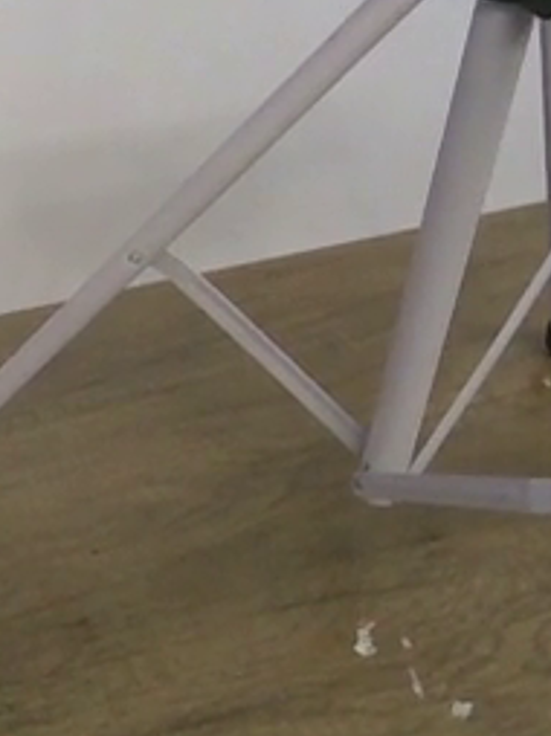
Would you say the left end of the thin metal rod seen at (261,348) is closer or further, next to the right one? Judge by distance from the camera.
Closer.
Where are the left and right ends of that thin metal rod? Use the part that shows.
(160,253) and (363,445)
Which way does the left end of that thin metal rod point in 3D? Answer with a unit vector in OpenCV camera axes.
x=-0.68, y=-0.66, z=-0.32
